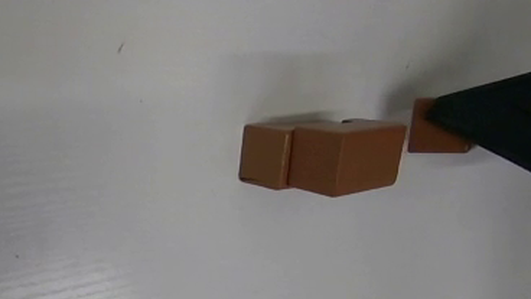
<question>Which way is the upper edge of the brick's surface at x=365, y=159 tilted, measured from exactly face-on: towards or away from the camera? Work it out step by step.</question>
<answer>Normal (right, down, forward): [0.69, 0.16, -0.71]
Result: towards</answer>
